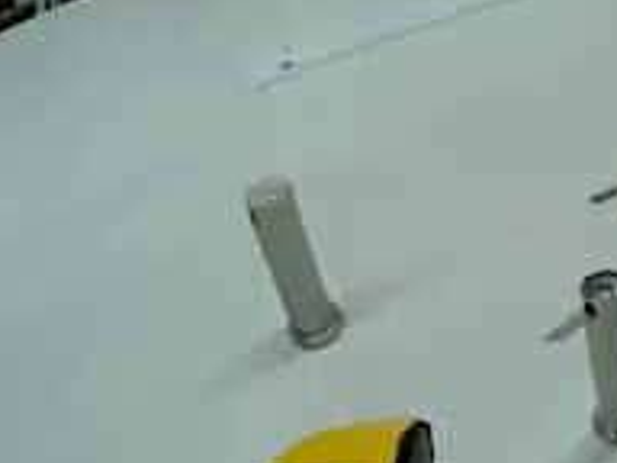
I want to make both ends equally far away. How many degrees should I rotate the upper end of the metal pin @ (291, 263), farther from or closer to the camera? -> Turn it farther from the camera by 34°.
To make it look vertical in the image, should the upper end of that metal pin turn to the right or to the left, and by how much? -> Turn it right by 20°.
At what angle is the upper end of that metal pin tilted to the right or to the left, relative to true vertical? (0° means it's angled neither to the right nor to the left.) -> Left by 1°.
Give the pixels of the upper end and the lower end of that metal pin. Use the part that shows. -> (263, 178) and (325, 346)
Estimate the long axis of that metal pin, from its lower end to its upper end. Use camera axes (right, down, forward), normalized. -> [-0.27, -0.81, -0.52]
